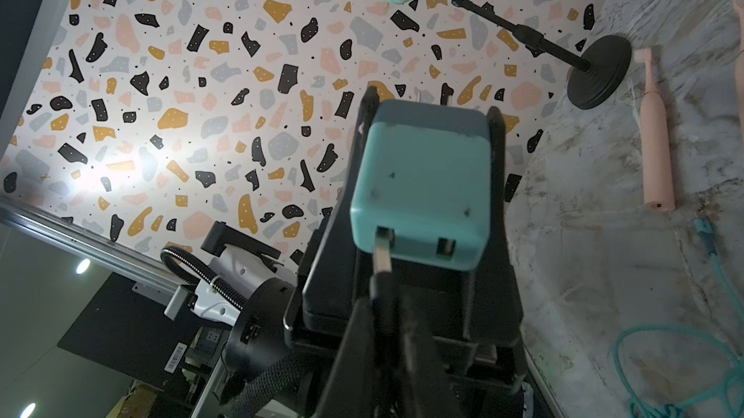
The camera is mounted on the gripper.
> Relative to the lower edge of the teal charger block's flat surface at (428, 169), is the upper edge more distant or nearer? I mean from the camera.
More distant.
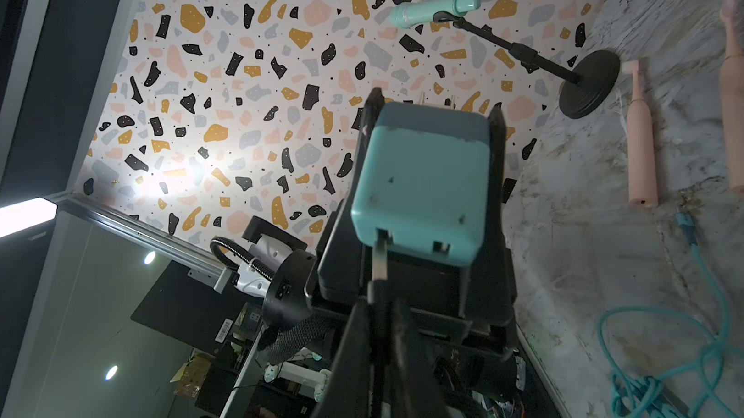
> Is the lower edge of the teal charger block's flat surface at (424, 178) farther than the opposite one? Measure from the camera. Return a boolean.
False
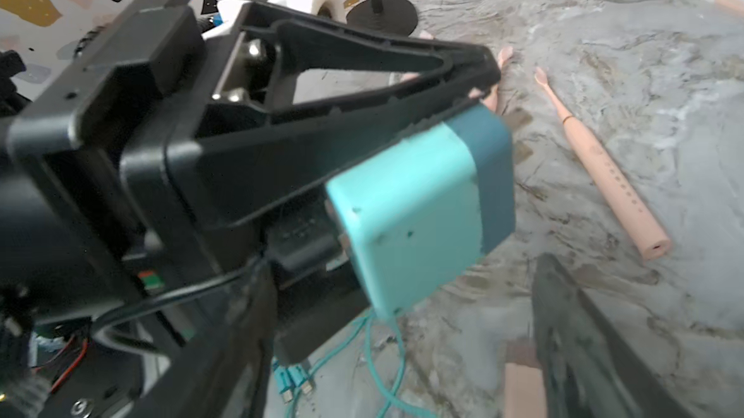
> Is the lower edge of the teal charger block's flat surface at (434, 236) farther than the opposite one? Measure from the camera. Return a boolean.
True
